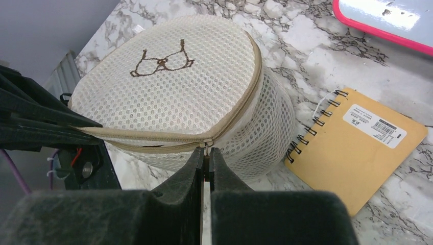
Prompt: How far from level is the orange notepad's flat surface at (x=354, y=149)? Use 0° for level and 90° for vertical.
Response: 3°

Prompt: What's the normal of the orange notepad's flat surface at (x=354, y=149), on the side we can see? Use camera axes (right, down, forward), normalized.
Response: x=-0.48, y=-0.23, z=-0.85

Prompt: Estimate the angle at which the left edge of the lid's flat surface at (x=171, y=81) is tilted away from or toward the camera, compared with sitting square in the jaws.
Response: Away from the camera by 11°

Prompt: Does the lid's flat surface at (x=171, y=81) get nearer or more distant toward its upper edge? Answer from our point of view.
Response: More distant

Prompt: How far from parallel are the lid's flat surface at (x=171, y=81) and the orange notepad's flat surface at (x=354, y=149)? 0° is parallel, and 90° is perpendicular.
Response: 24°

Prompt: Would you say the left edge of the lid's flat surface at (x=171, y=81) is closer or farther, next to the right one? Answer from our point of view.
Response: Farther

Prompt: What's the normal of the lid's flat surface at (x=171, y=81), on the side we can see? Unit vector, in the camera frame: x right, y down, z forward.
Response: x=-0.19, y=-0.53, z=-0.83

